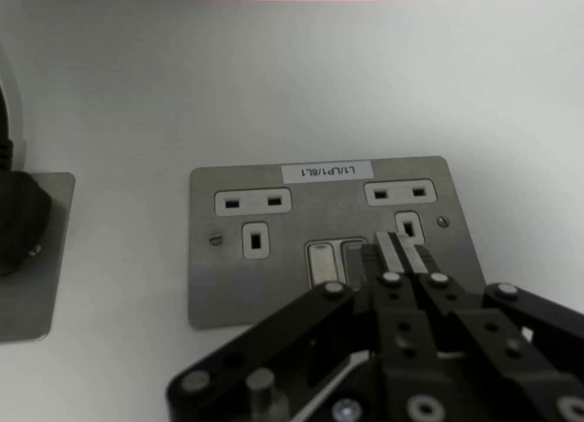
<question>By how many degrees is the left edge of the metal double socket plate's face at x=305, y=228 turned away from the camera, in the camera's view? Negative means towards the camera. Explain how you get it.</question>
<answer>Normal (right, down, forward): [0.04, -0.45, -0.89]
Result: -4</answer>
